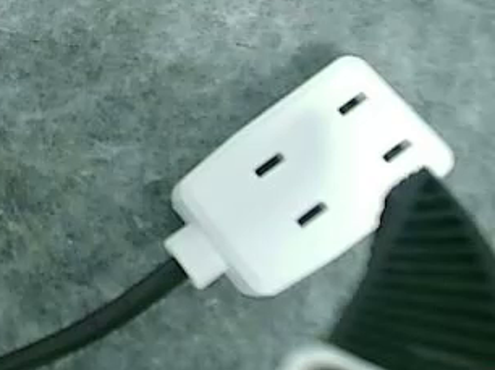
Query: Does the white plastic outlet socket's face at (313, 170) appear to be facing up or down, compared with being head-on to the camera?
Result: Up
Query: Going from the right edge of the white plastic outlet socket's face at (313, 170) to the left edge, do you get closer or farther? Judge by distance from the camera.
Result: Closer
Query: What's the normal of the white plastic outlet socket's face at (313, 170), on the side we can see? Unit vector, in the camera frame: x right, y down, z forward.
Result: (0.19, -0.14, -0.97)
